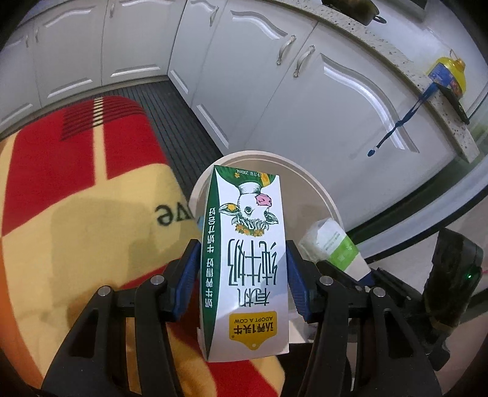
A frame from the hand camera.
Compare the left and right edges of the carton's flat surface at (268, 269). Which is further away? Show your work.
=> Normal (right, down, forward): [0.25, -0.44, -0.86]
Result: right
